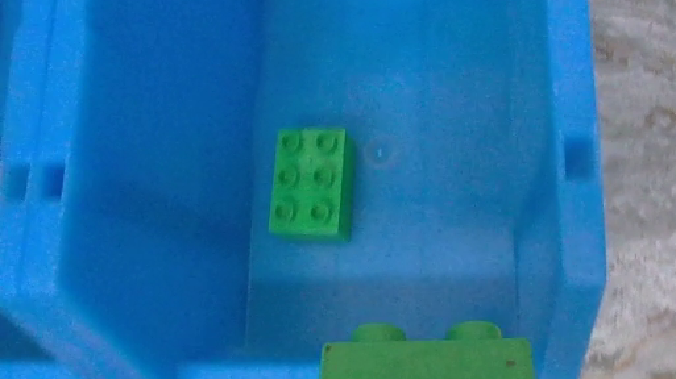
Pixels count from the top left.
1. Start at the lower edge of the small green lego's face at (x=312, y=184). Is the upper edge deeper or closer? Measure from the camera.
Deeper
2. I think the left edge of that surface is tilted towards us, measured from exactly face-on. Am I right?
No
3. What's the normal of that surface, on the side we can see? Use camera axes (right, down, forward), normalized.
[-0.22, -0.28, -0.93]
